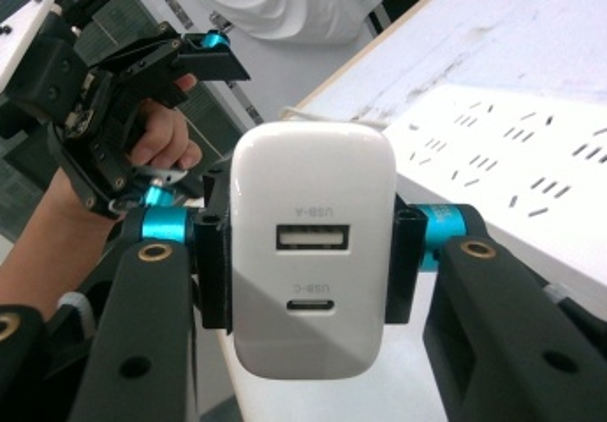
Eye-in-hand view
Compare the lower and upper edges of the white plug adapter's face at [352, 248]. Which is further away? Lower
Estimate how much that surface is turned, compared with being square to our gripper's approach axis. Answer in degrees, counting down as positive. -5
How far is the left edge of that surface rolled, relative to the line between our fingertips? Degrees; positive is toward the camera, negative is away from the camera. -4
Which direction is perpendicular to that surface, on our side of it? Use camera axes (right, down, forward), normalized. [0.03, 0.22, -0.98]
